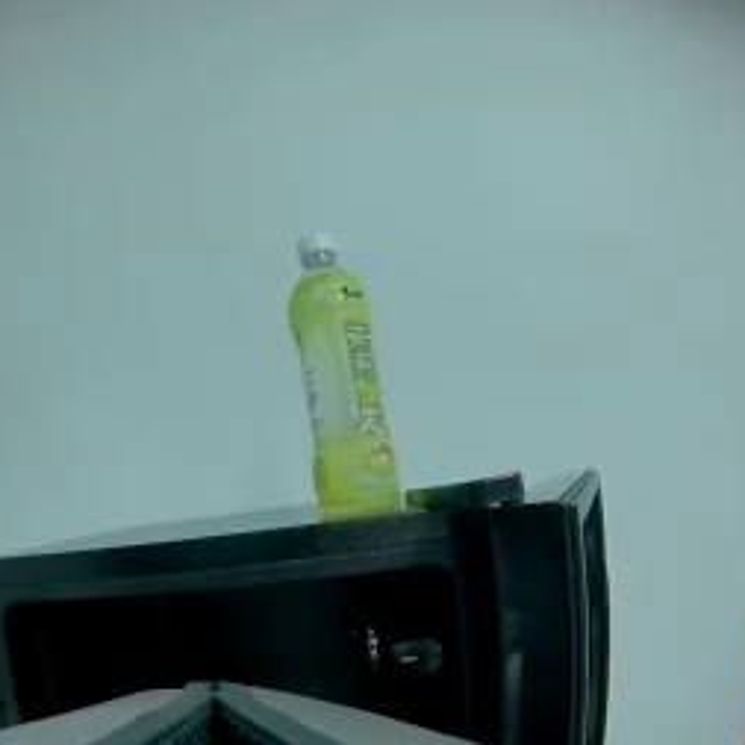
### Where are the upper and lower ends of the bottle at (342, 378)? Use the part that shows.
(315, 237) and (361, 516)

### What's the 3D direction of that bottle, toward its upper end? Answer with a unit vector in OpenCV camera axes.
[-0.17, -0.96, 0.21]

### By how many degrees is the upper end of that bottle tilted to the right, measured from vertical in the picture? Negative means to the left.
-9

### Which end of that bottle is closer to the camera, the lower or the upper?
Lower

